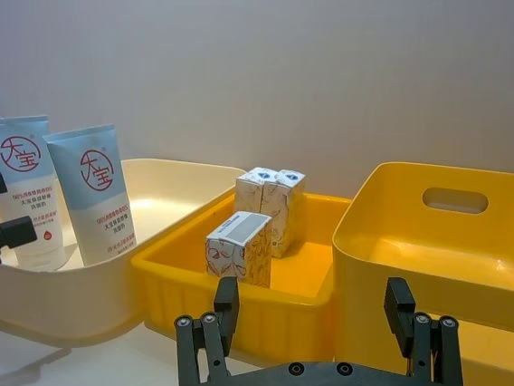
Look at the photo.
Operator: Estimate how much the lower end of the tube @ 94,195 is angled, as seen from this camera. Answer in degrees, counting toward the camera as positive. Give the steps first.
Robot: Ends: lower 111,258; upper 75,128
Axis, upper to lower (right, down, forward): (0.15, 0.97, 0.19)
Result: -7
